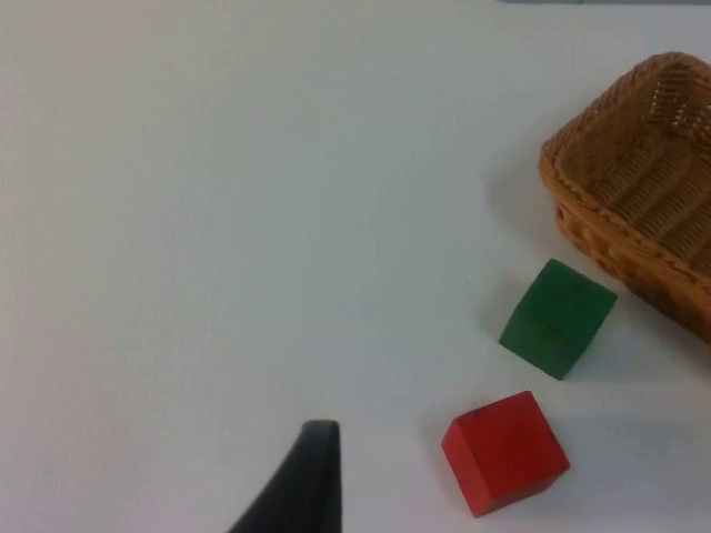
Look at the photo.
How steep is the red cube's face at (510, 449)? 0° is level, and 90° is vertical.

1 deg.

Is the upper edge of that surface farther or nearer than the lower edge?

Farther.

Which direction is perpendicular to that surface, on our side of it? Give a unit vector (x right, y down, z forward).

[0.04, -0.55, -0.83]

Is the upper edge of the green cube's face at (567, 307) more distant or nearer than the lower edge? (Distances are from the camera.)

More distant.

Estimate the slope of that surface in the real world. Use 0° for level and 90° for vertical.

1 deg.

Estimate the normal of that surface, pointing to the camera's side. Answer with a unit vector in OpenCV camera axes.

[0.04, -0.54, -0.84]

